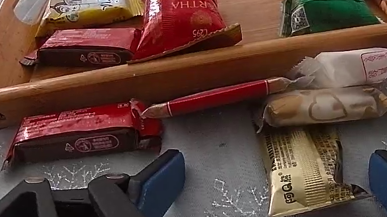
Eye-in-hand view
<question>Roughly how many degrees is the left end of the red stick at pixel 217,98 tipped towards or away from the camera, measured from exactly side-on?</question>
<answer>Away from the camera by 6°.</answer>
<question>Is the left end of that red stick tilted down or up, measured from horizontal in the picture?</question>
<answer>Down.</answer>
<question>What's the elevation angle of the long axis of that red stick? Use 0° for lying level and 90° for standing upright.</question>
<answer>7°.</answer>
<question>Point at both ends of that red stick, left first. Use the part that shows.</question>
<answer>141,116 and 293,81</answer>
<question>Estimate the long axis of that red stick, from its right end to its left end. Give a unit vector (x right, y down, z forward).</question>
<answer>(-0.96, 0.22, 0.16)</answer>
